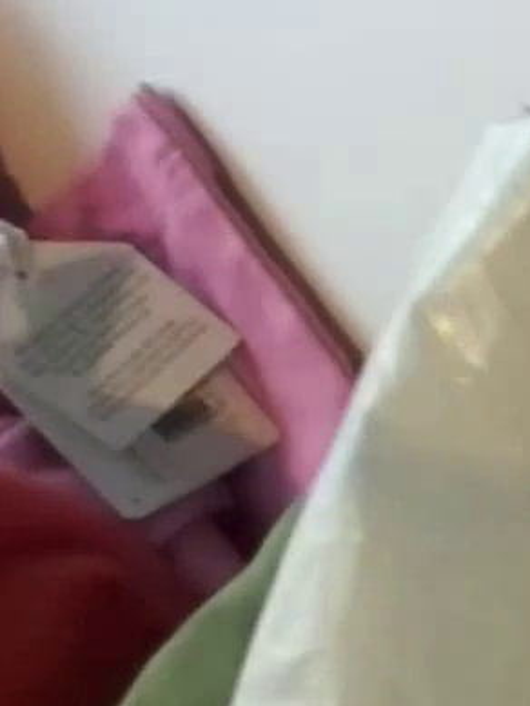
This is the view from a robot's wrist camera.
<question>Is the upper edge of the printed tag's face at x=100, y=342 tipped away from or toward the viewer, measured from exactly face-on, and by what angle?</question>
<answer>7° away</answer>
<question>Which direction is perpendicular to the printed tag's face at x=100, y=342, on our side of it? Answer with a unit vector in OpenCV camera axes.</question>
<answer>[-0.05, -0.13, -0.99]</answer>
